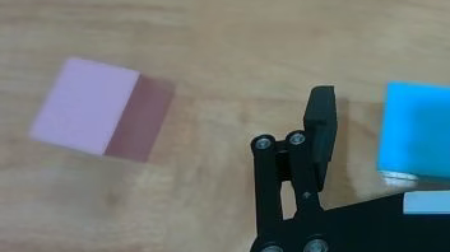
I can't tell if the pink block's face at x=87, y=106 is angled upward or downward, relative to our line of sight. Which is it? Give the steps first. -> Normal (right, down, forward): x=-0.35, y=-0.18, z=-0.92
Result: upward
